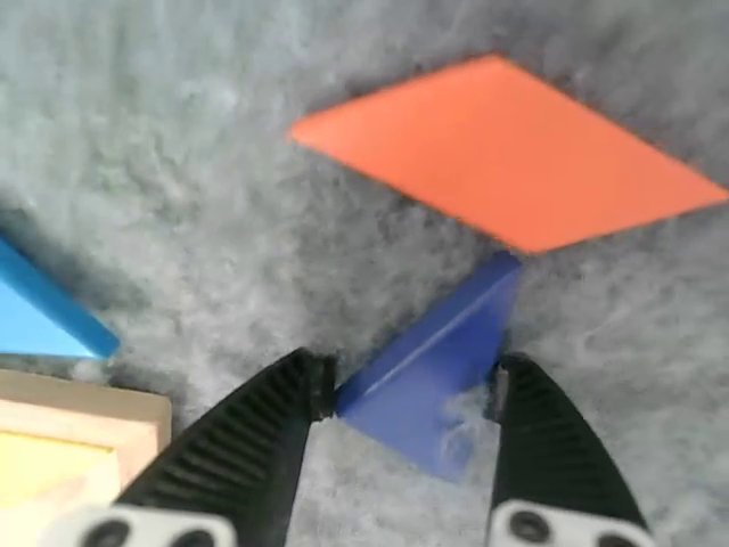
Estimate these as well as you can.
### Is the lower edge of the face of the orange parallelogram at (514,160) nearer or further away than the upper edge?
further away

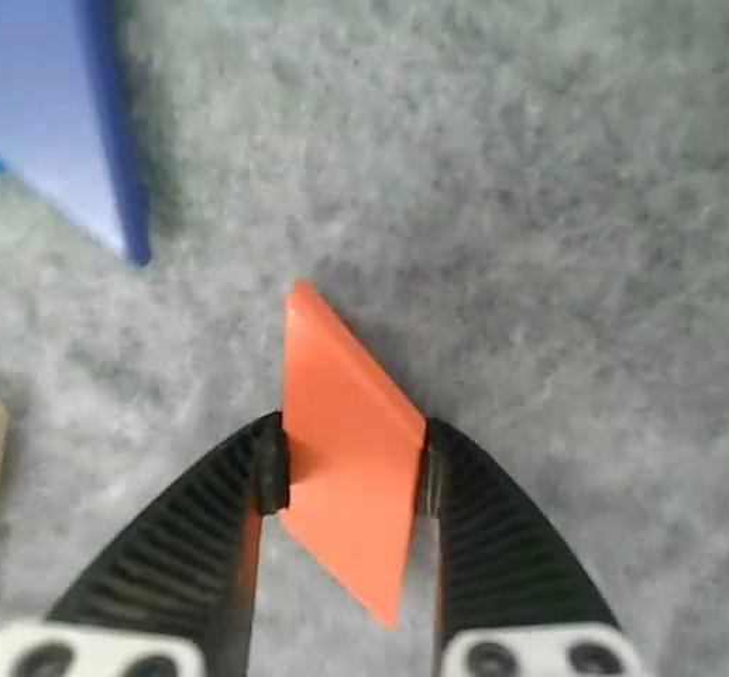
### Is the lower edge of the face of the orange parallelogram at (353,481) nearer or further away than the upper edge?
further away

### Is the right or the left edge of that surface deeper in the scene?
the left edge

